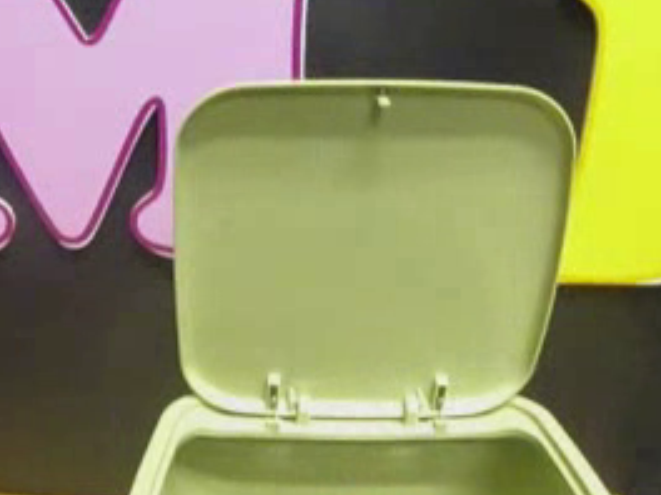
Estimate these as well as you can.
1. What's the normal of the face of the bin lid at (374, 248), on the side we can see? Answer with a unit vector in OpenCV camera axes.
x=0.05, y=0.39, z=-0.92
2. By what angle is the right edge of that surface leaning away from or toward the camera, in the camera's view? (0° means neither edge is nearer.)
away by 6 degrees
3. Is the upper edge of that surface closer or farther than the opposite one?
closer
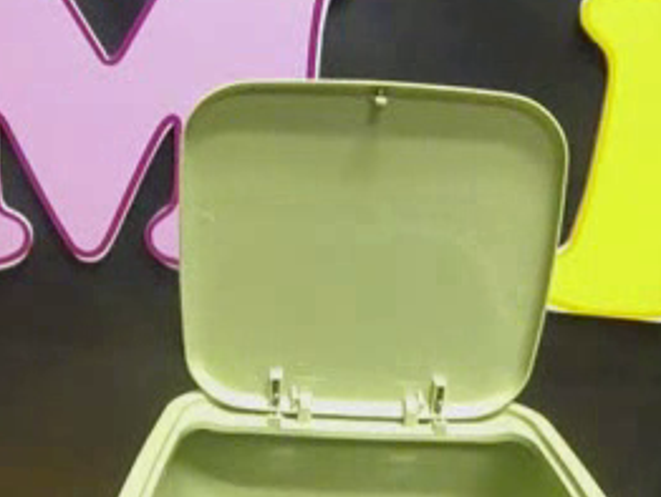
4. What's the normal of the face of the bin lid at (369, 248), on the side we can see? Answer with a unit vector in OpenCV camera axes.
x=0.01, y=0.30, z=-0.95
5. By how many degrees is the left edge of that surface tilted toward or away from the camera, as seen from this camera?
toward by 3 degrees
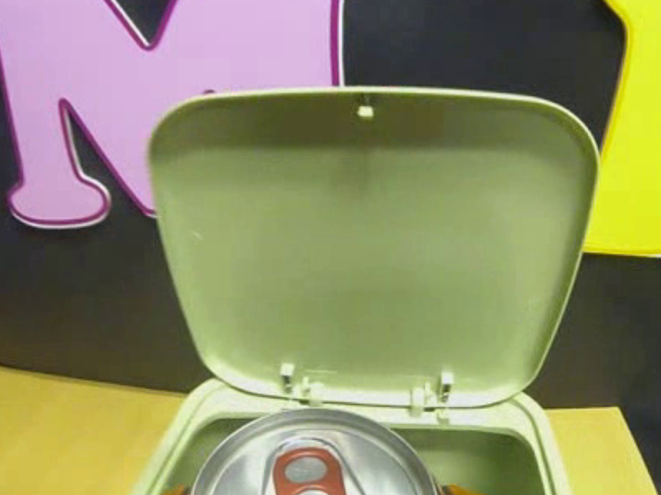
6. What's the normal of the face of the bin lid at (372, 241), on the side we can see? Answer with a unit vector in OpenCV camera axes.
x=-0.13, y=0.54, z=-0.83
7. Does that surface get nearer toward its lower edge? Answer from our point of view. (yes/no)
no
